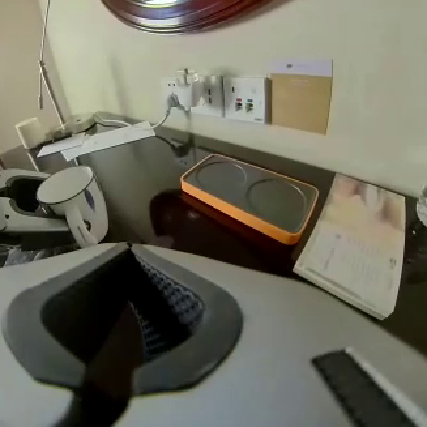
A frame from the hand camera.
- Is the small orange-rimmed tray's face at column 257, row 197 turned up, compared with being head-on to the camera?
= Yes
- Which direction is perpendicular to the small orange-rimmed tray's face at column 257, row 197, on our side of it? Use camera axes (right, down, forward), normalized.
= [0.00, -0.67, -0.74]
